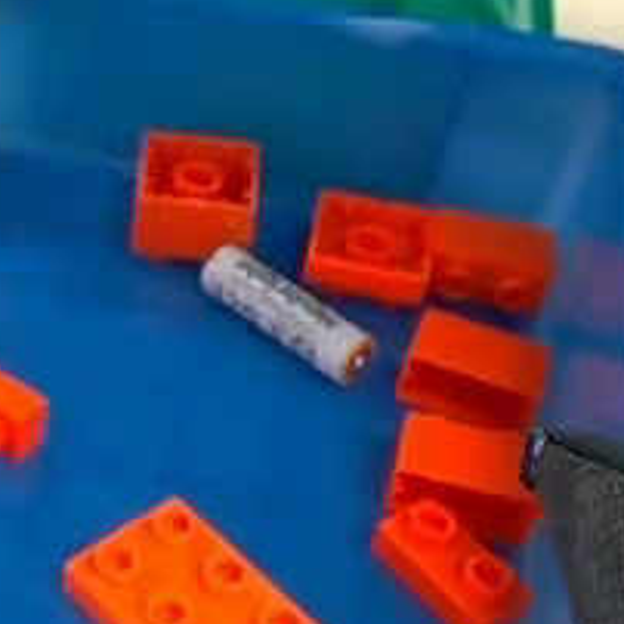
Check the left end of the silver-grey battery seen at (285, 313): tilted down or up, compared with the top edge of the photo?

up

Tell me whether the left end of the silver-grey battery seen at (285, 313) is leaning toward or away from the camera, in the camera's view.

away

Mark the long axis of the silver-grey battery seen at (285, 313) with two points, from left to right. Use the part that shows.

(209, 258) and (364, 369)

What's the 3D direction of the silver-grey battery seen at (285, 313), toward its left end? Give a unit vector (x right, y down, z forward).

x=-0.75, y=-0.54, z=0.39

